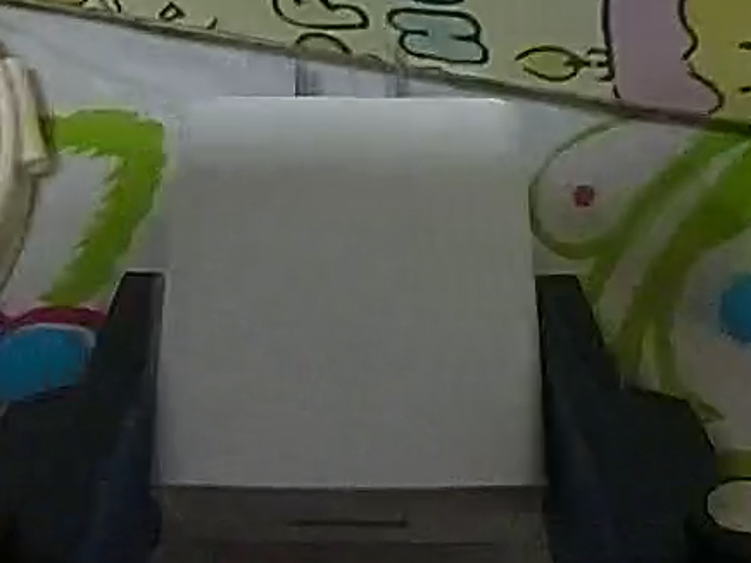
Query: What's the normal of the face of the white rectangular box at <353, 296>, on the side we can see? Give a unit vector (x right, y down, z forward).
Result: [-0.02, -0.39, -0.92]
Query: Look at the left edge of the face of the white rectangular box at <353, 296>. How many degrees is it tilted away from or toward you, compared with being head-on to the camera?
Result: Away from me by 3 deg
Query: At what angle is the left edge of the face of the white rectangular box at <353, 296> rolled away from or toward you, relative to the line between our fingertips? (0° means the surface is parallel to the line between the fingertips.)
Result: Away from me by 3 deg
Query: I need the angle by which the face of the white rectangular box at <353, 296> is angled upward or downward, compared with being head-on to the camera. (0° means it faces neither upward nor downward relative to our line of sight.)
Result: Upward by 22 deg
